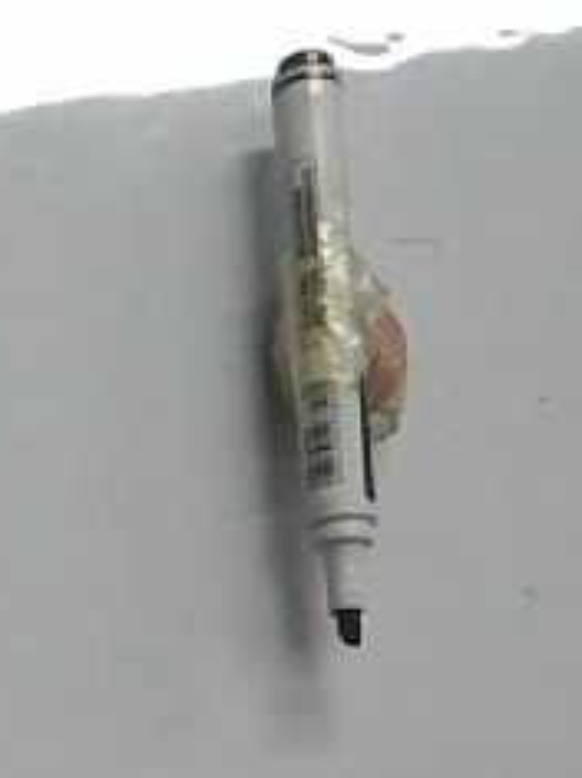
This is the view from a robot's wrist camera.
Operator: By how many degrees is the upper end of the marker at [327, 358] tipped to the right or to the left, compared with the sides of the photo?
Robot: 5 degrees left
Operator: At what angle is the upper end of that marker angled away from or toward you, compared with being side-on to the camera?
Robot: 26 degrees away
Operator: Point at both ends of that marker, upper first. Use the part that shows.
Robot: [303, 51] and [350, 644]
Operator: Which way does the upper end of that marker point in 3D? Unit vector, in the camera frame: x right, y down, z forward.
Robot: x=-0.10, y=-0.91, z=0.41
